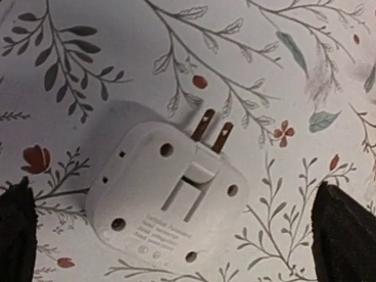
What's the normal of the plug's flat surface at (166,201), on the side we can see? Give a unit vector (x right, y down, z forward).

[0.47, 0.16, -0.87]

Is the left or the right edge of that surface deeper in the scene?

The right edge

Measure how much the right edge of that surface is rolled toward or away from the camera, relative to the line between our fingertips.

26° away from the camera

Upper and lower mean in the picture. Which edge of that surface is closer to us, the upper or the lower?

The upper edge

